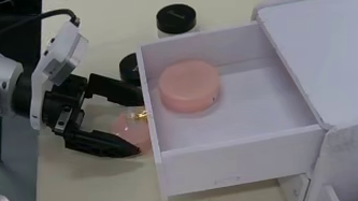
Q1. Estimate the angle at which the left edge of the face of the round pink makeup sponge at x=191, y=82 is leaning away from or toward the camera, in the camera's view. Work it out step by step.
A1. Normal (right, down, forward): (-0.05, -0.74, -0.67)
Result: away by 3 degrees

